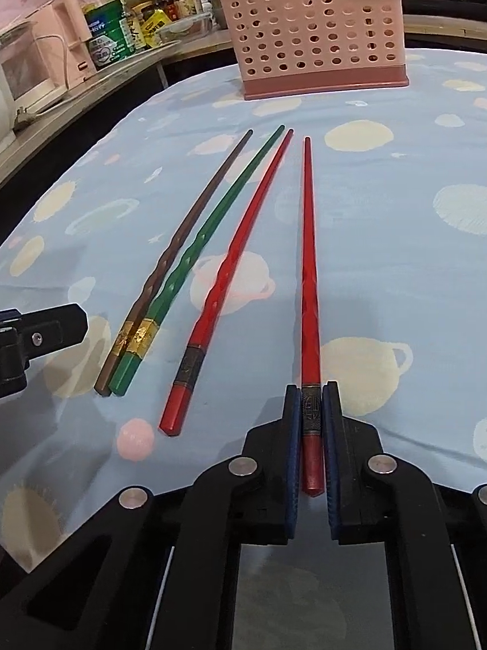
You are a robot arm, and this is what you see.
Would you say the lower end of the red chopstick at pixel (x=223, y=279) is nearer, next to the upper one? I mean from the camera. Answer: Yep
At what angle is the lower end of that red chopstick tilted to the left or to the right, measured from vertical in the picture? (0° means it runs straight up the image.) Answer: Left by 22 deg
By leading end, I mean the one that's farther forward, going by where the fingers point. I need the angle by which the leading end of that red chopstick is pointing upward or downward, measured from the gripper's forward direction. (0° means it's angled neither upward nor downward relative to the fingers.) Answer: Up by 39 deg
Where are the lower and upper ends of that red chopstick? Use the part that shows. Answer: (x=167, y=435) and (x=291, y=129)
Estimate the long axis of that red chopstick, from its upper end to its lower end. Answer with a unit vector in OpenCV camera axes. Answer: [-0.27, 0.83, -0.50]
